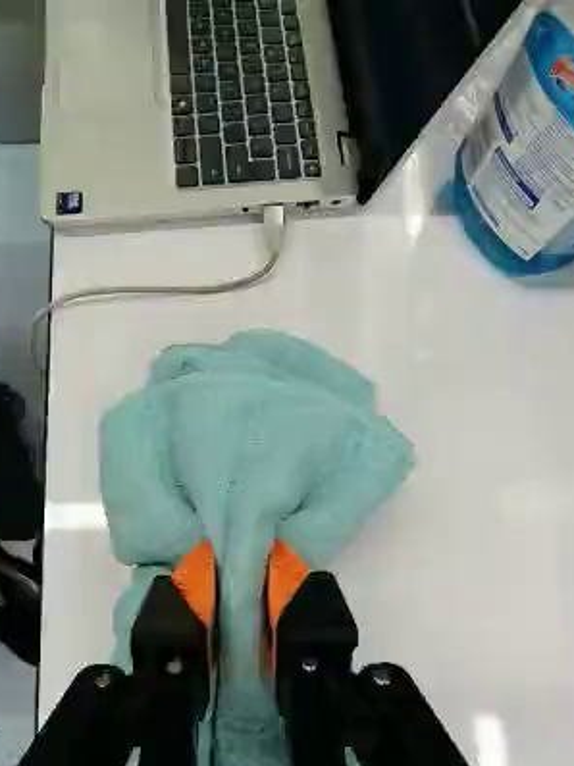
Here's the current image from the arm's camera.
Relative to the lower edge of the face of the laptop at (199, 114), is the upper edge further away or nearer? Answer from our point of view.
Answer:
Further away.
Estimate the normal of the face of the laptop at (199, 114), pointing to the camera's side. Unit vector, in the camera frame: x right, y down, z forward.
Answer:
[0.09, -0.40, -0.91]
